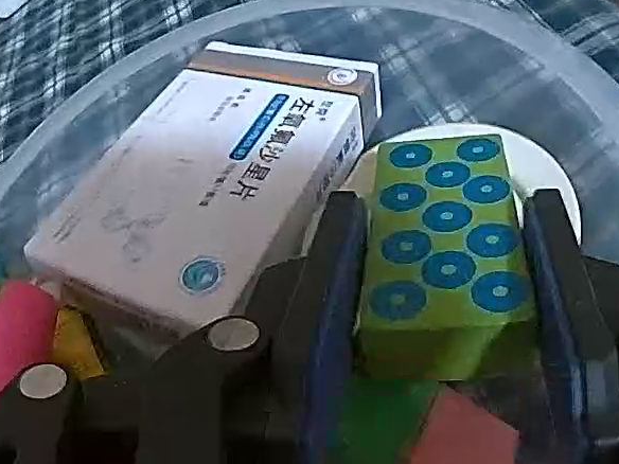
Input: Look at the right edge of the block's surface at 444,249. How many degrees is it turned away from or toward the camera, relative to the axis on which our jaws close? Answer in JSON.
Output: {"direction": "toward", "degrees": 4}
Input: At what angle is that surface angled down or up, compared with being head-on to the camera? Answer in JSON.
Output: {"direction": "up", "degrees": 40}
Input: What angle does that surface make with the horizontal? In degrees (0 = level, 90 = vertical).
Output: 15°
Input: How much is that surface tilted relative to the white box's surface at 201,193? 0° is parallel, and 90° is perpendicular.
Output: 1°
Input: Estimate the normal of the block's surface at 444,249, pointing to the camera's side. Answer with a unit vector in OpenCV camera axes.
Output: x=-0.20, y=-0.67, z=-0.72
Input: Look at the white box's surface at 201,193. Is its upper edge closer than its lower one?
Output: no
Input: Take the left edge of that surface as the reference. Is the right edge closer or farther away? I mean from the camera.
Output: closer
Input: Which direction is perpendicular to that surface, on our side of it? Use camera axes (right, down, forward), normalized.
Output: x=-0.18, y=-0.67, z=-0.72
